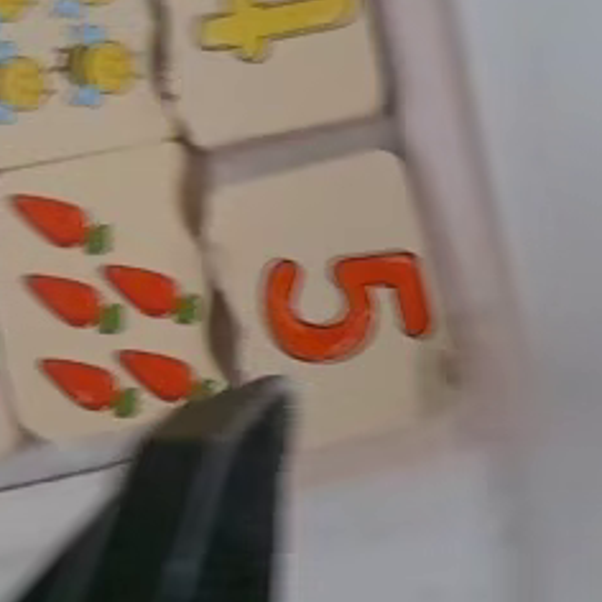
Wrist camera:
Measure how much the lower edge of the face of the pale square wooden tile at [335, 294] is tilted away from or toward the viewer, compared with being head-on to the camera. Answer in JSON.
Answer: {"direction": "away", "degrees": 1}
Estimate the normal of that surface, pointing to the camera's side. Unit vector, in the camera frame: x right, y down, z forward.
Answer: (-0.02, 0.02, -1.00)
